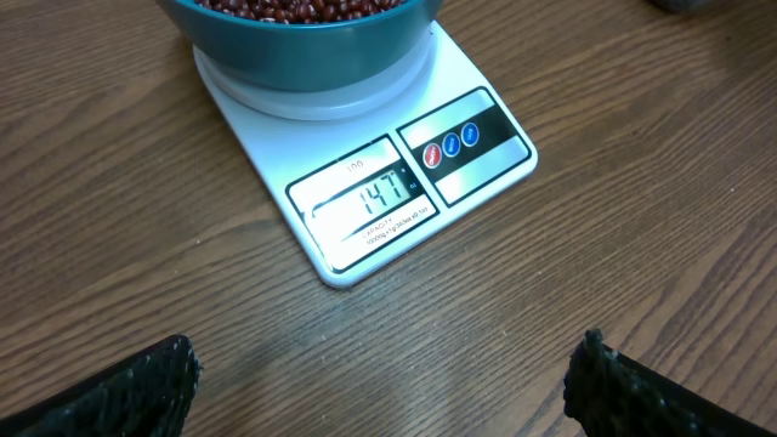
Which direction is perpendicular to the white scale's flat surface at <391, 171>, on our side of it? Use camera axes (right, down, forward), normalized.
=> (0.14, -0.27, -0.95)
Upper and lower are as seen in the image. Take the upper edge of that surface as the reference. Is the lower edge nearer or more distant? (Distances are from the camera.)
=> nearer
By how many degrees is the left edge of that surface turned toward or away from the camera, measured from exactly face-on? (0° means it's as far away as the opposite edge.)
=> 9° toward
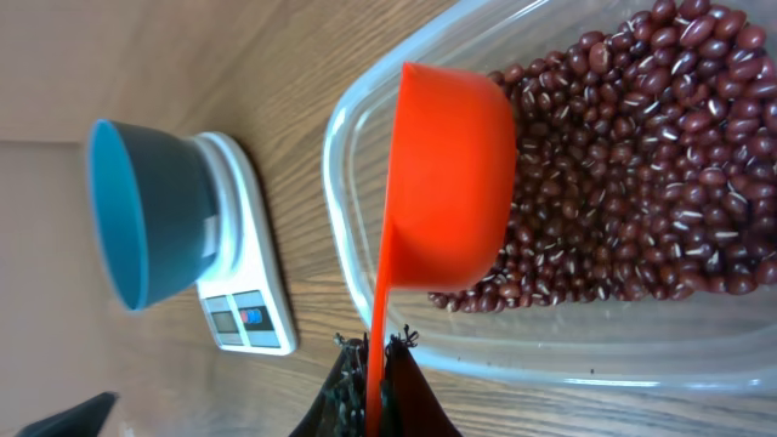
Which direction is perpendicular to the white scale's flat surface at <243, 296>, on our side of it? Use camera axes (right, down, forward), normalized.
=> (-0.65, 0.22, -0.73)
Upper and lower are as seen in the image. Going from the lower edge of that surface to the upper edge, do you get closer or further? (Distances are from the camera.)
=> closer
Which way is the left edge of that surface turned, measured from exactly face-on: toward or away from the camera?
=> away
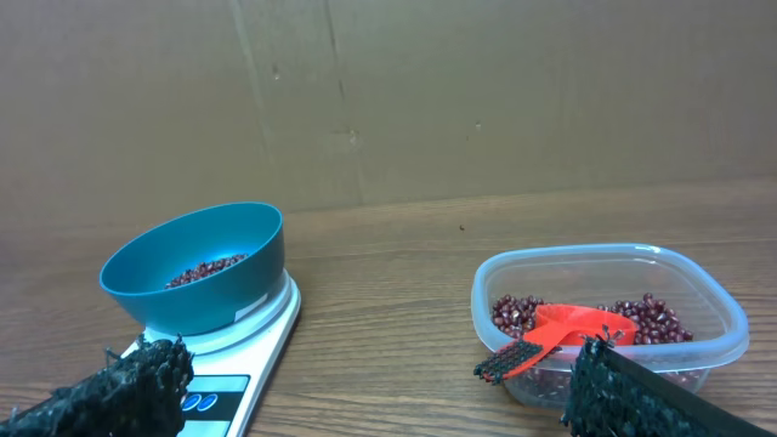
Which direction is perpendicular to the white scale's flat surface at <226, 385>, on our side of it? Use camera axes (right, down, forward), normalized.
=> (-0.14, -0.84, -0.53)
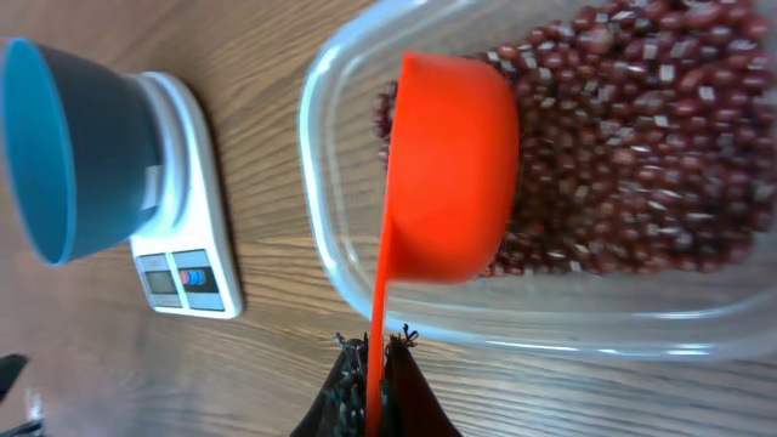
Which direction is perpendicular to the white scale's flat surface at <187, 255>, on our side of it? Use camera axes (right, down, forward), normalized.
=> (-0.55, 0.23, -0.80)
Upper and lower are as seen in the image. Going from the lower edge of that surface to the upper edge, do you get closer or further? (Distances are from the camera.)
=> closer
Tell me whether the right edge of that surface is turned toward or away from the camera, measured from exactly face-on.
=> toward
